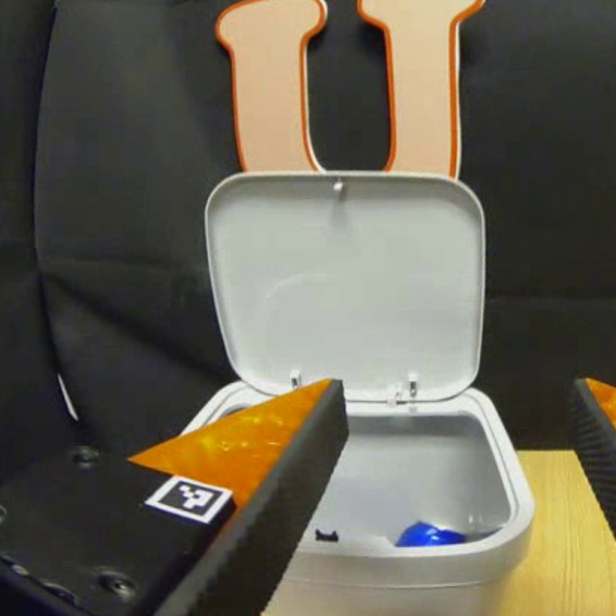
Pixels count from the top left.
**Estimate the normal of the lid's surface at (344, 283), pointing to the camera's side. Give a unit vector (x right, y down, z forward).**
(-0.23, 0.45, -0.87)

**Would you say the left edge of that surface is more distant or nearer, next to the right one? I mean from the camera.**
more distant

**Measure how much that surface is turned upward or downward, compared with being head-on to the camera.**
24 degrees down

